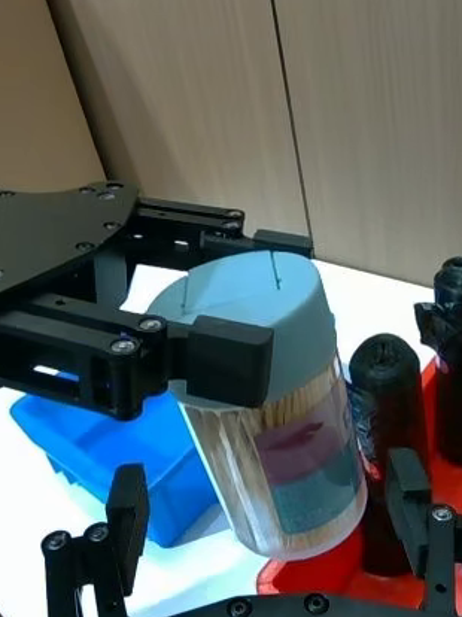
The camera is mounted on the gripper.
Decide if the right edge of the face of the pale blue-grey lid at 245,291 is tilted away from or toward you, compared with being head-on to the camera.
toward
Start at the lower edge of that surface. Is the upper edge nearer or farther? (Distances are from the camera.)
farther
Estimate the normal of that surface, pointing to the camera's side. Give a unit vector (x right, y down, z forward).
x=-0.20, y=-0.86, z=-0.47
